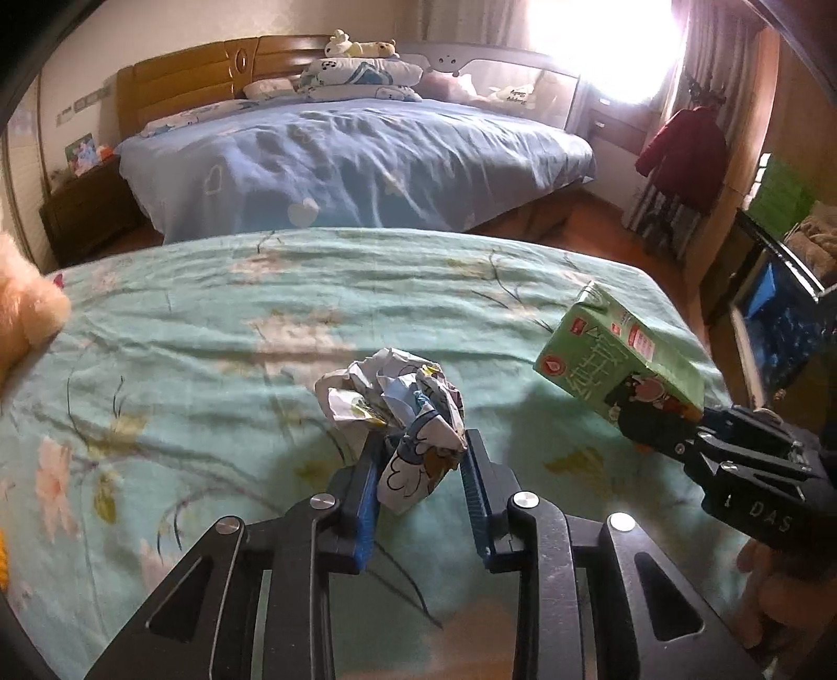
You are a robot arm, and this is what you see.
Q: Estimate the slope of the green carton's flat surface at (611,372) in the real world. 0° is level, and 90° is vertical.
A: 74 degrees
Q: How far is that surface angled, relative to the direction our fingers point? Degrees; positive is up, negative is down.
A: -12
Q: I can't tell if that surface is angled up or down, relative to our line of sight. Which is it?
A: Down
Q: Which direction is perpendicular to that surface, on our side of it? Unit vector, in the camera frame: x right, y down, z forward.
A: x=-0.51, y=0.35, z=-0.79
